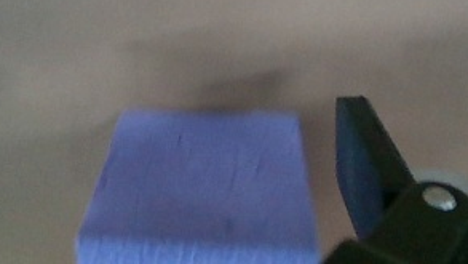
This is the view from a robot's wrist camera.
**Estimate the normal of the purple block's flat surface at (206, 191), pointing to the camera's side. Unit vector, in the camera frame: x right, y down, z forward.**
x=0.00, y=-0.86, z=-0.51

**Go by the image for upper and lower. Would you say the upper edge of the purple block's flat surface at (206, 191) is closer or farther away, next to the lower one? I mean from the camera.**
Farther away.

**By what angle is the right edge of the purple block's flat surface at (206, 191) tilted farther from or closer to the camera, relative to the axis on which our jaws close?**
0 degrees.

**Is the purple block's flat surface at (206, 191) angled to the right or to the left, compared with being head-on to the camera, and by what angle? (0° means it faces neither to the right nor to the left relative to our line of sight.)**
2 degrees left.

